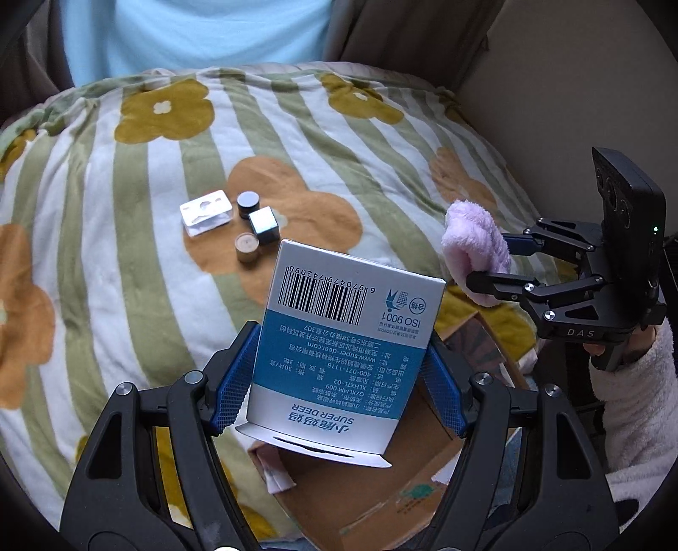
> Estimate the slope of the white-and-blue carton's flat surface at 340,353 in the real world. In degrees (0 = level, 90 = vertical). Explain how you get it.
Normal (right, down, forward): [-0.06, 0.01, -1.00]
Up: [0.28, -0.42, -0.87]
Result: 32 degrees
